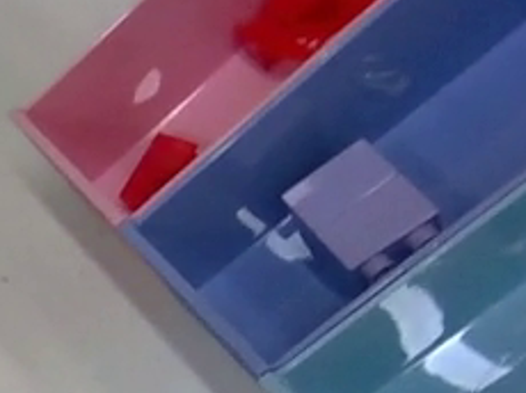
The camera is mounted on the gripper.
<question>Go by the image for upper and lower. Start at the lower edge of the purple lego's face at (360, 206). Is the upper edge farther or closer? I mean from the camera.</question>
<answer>Farther</answer>
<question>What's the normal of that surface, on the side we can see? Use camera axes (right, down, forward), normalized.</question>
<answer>x=-0.20, y=-0.42, z=-0.88</answer>
